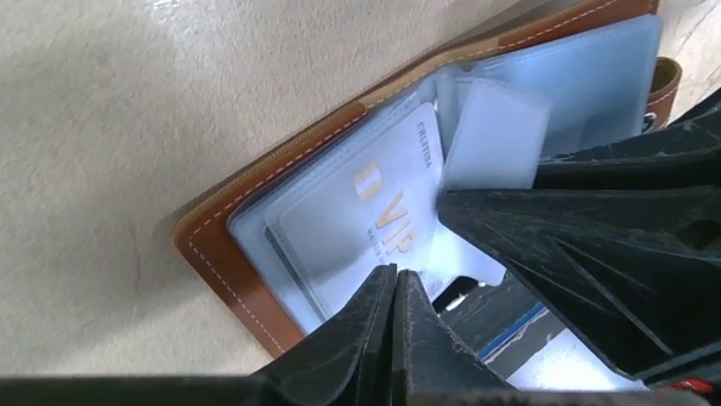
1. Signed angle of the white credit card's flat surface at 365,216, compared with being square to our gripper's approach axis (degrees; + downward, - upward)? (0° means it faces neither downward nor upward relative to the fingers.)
-11
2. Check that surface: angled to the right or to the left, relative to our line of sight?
right
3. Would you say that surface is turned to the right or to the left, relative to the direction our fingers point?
right
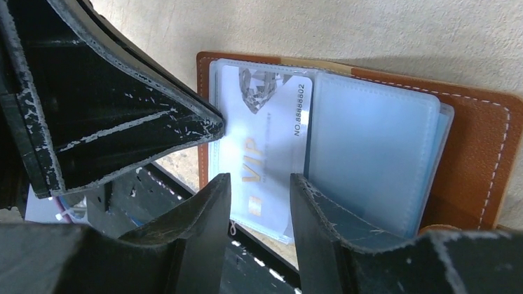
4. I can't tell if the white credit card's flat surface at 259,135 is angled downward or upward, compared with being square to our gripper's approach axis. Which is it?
up
